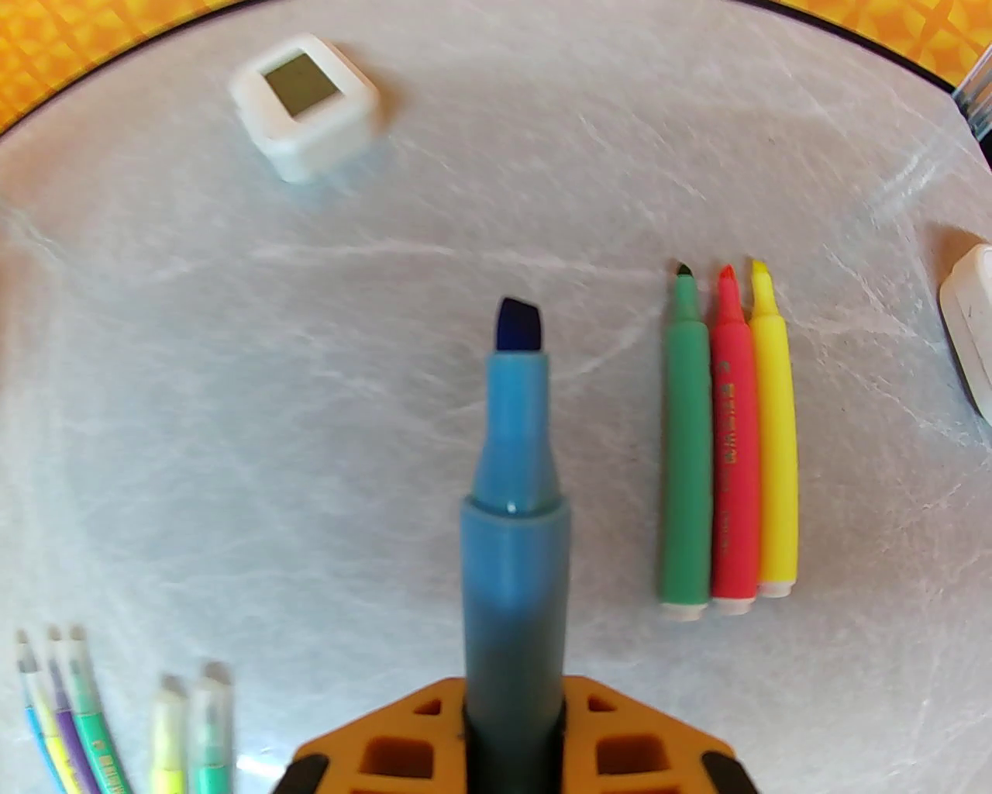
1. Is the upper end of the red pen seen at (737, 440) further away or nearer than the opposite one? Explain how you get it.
Ends: upper (723, 265); lower (731, 614)
Axis, lower to upper (right, down, forward): x=0.07, y=-0.96, z=0.27
Result: Further away
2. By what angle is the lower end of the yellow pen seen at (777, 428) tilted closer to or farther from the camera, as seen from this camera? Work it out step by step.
Ends: lower (777, 597); upper (757, 260)
Axis, upper to lower (right, down, forward): x=-0.06, y=0.96, z=-0.27
Result: 13 degrees closer
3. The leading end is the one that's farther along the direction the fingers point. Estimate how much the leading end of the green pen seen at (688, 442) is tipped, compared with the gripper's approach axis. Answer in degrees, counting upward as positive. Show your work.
Ends: upper (679, 264); lower (681, 620)
Axis, lower to upper (right, down, forward): x=0.07, y=-0.96, z=0.26
Fingers: x=0.01, y=-0.41, z=0.91
Result: 51
